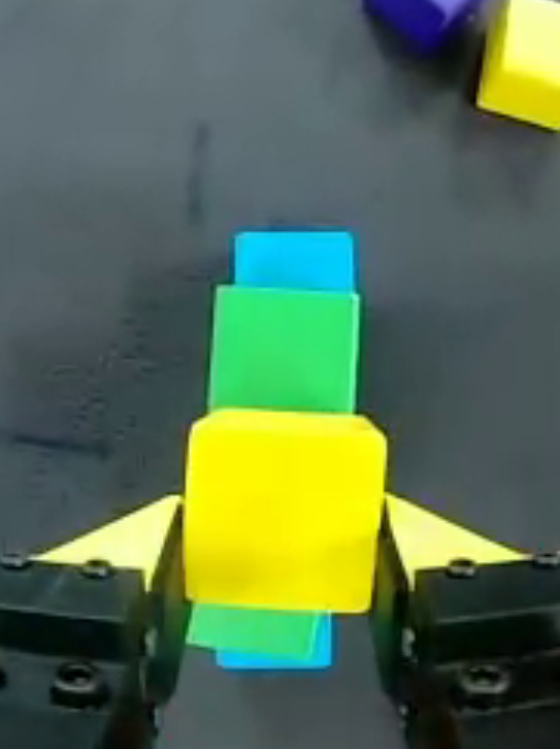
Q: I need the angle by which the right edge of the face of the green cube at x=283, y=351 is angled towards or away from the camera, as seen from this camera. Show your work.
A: Normal (right, down, forward): [0.00, 0.01, -1.00]
Result: 0 deg.
